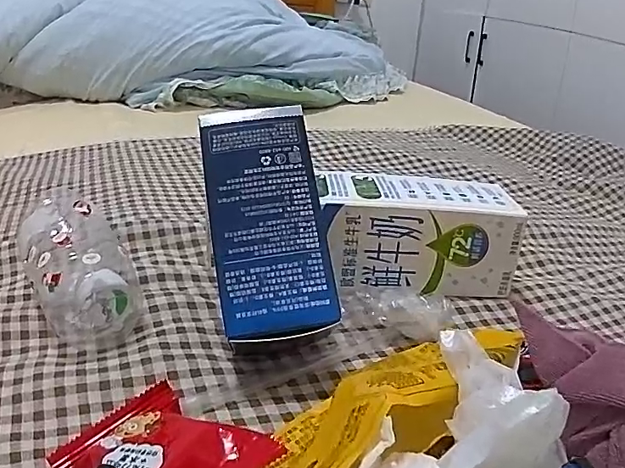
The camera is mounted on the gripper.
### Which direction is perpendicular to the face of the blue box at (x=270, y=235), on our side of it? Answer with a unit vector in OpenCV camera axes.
x=0.10, y=-0.33, z=-0.94

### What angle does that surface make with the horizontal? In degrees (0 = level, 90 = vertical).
47 degrees

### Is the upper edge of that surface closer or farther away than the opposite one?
farther away

